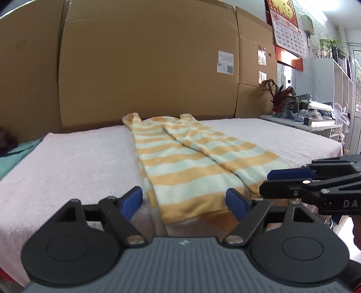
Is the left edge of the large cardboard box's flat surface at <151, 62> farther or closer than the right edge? Closer
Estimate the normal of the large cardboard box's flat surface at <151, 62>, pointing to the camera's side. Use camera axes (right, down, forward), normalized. (0.37, 0.31, -0.88)
